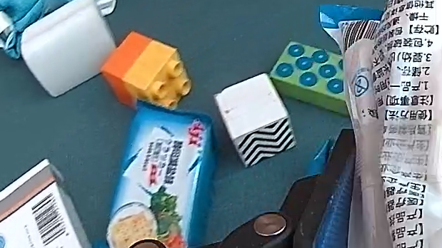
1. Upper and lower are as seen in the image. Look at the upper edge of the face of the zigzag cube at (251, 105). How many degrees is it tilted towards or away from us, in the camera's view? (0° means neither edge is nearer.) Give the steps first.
Normal (right, down, forward): x=-0.24, y=-0.51, z=-0.82
Result: 34 degrees away
